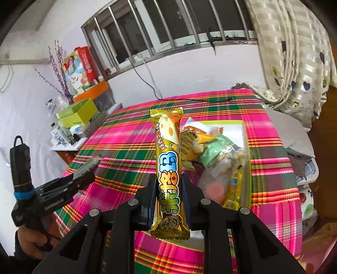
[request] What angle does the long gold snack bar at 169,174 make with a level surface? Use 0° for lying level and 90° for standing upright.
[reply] 30 deg
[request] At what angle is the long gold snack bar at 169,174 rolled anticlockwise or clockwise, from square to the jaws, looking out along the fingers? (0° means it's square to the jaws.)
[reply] 3 deg anticlockwise
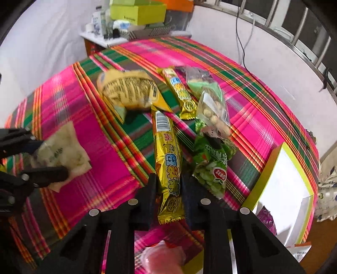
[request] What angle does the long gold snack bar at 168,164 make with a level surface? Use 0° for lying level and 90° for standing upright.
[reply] 3 deg
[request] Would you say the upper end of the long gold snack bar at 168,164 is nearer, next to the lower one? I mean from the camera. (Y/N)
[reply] N
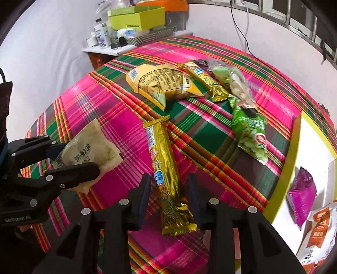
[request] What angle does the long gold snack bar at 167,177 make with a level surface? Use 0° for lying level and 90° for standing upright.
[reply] 0 deg
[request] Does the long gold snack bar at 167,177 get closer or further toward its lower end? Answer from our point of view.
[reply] closer
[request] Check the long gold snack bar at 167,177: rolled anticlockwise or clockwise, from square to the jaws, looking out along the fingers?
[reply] anticlockwise
